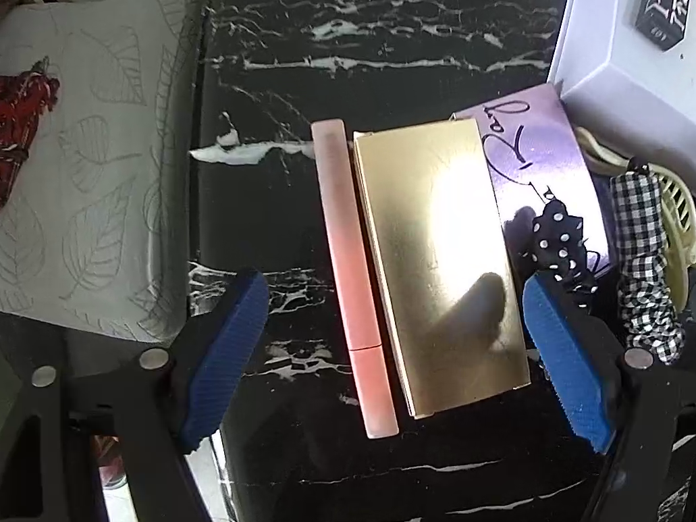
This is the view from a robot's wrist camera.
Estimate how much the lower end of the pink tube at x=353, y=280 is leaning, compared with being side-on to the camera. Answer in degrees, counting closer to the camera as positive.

-4

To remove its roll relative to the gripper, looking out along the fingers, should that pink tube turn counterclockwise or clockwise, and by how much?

turn it 12° clockwise

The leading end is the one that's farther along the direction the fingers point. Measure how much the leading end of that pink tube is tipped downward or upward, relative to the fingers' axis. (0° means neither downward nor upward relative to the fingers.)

63° upward

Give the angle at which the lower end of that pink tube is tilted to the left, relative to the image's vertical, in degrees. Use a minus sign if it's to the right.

-10

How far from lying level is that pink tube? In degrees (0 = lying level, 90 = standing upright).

0°

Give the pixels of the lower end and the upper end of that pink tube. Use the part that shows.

x=384, y=437 and x=327, y=120

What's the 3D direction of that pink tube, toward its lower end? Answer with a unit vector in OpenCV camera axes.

(0.17, 0.99, 0.02)

